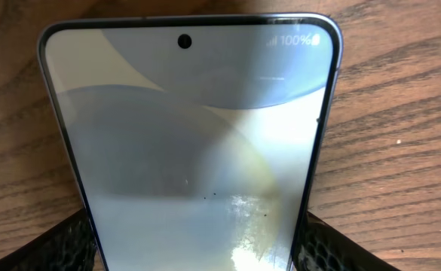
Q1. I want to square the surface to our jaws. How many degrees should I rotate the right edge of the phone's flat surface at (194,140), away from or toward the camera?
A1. Turn it away from the camera by 2 degrees.

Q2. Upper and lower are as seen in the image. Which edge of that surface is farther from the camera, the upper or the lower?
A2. Lower.

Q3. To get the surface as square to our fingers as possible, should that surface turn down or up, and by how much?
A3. Turn it up by 1 degree.

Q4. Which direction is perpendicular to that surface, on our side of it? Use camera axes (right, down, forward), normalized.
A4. x=0.03, y=0.45, z=-0.89

